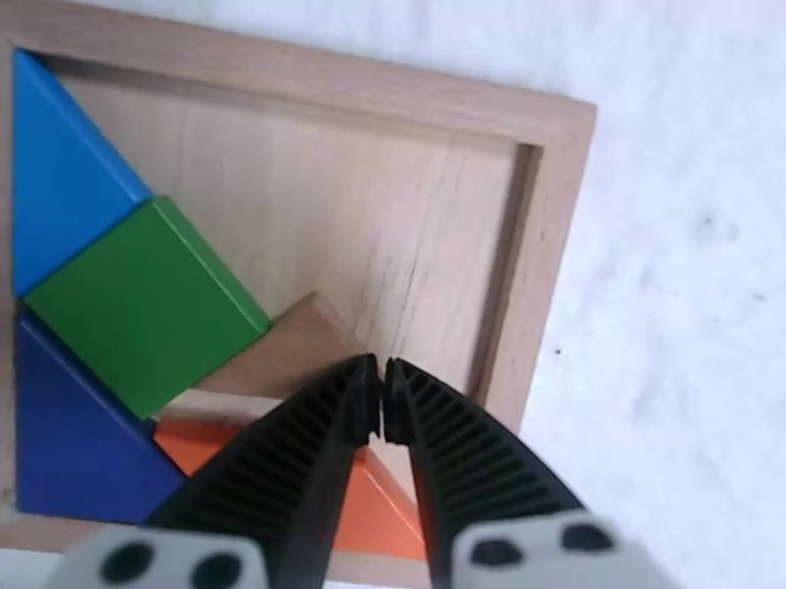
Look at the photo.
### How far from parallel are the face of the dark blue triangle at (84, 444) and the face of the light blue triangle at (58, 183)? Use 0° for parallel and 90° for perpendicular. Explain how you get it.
Normal (right, down, forward): [0.02, 0.30, -0.95]
Other normal: [0.02, 0.26, -0.97]
Result: 2 degrees.

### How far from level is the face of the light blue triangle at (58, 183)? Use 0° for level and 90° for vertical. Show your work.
Normal (right, down, forward): [0.02, 0.26, -0.97]
Up: [0.04, 0.25, -0.97]
Result: 1 degree.

